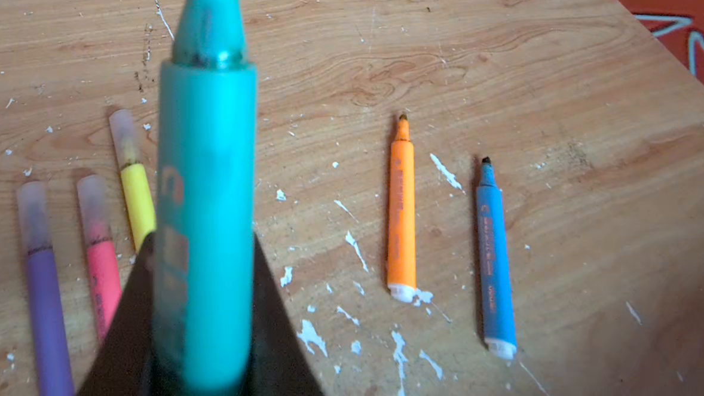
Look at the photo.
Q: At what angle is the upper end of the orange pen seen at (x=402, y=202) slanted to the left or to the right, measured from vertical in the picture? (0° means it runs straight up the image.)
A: 0 degrees.
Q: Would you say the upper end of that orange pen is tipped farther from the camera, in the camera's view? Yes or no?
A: Yes.
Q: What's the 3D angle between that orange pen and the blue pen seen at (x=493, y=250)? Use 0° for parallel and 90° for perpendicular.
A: 4 degrees.
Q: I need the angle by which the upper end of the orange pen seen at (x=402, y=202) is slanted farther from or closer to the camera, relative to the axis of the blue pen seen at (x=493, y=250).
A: 2 degrees closer to the camera.
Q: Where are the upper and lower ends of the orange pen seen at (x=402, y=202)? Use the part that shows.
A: (x=402, y=115) and (x=402, y=301)
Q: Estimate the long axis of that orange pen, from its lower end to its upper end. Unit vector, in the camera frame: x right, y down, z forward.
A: (0.13, -0.92, 0.37)
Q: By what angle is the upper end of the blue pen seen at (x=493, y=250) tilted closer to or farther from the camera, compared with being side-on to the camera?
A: 23 degrees farther from the camera.
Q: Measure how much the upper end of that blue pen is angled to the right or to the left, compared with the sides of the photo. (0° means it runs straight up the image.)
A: 5 degrees to the left.
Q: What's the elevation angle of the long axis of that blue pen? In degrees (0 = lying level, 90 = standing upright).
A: 0 degrees.
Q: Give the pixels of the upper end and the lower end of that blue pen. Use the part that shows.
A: (x=485, y=157) and (x=502, y=358)
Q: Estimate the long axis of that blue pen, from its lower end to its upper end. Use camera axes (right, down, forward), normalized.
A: (0.18, -0.90, 0.41)
